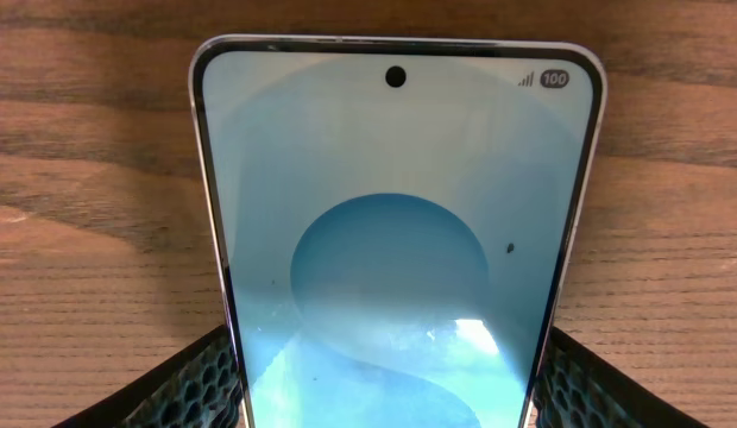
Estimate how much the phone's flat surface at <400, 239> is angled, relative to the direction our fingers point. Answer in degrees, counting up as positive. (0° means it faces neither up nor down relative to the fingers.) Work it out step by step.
Normal (right, down, forward): (-0.03, 0.36, -0.93)
Fingers: (0.04, -0.44, 0.90)
Result: 5
